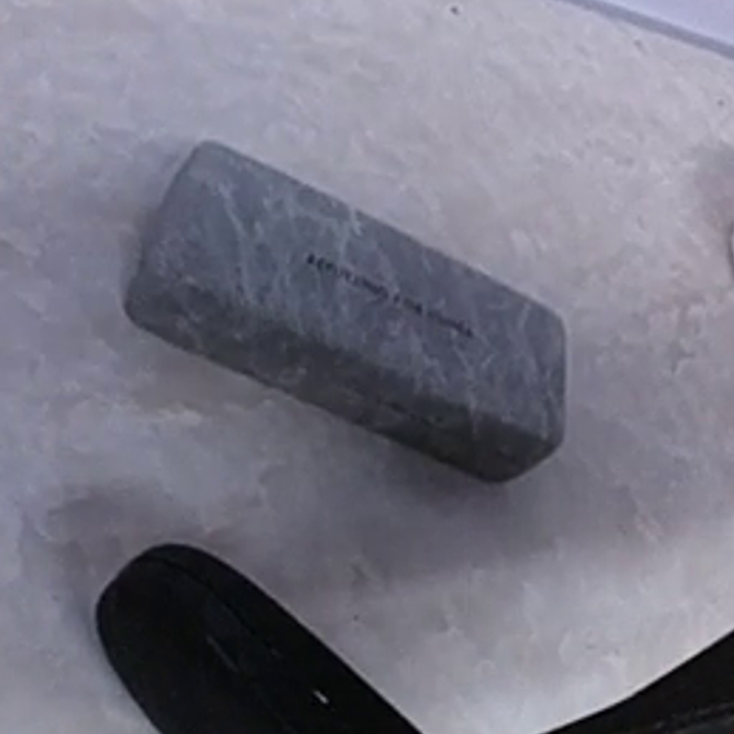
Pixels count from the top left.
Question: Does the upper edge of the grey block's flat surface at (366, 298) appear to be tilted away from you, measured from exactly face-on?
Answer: Yep

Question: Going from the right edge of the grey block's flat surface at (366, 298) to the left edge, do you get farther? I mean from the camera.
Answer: Nope

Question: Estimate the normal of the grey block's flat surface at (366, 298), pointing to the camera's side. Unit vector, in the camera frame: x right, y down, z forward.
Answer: [0.50, -0.47, -0.73]

